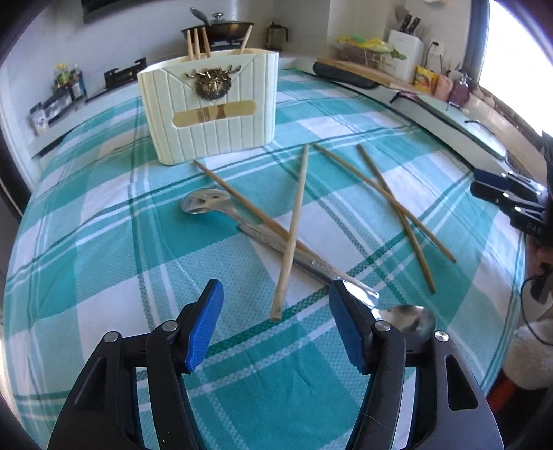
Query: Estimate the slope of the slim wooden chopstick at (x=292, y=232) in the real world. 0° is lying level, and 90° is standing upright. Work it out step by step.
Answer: Ends: upper (x=307, y=144); lower (x=275, y=320)
Axis, lower to upper (right, down, forward): (0.19, -0.75, 0.63)
Up: (0.05, -0.63, -0.78)
Result: 1 deg
